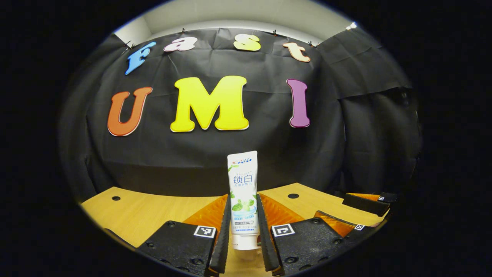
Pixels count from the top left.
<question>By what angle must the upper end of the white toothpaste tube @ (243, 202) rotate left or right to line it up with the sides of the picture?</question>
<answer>turn it 2° right</answer>
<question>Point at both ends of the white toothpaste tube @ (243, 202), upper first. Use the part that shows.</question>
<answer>(242, 151) and (245, 250)</answer>
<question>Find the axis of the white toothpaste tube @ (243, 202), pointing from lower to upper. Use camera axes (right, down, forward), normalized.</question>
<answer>x=-0.03, y=-0.82, z=0.57</answer>
